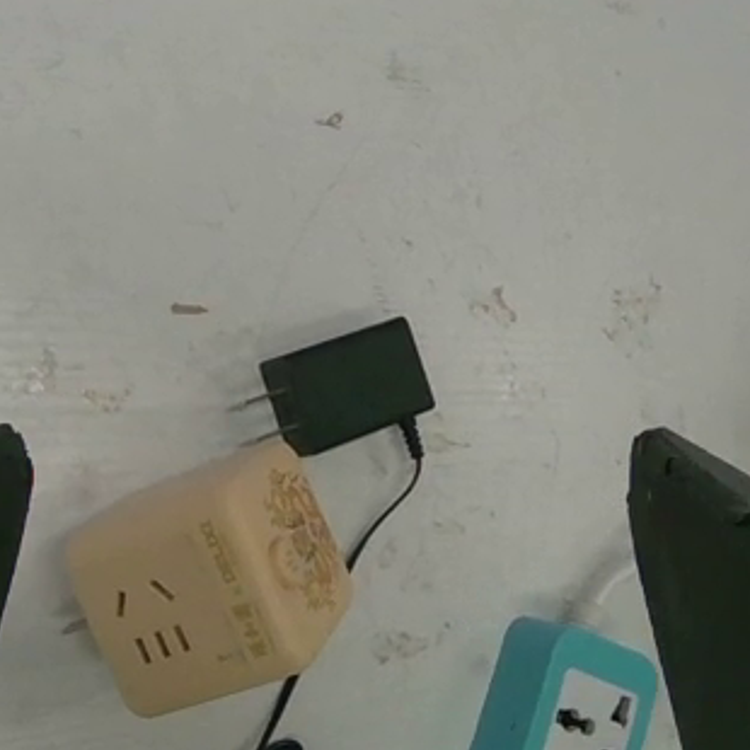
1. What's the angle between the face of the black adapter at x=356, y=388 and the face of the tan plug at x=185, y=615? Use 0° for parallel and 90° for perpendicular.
43°
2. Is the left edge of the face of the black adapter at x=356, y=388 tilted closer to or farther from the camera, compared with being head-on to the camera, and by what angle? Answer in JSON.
{"direction": "closer", "degrees": 26}
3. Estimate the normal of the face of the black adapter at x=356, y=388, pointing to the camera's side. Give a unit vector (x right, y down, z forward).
[0.45, -0.09, -0.89]
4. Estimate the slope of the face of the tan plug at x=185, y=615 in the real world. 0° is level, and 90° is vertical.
43°
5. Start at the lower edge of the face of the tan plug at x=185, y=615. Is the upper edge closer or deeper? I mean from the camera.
closer
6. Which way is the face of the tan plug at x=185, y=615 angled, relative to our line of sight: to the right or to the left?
left
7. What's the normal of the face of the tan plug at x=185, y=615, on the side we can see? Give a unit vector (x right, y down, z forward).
[-0.23, 0.20, -0.95]
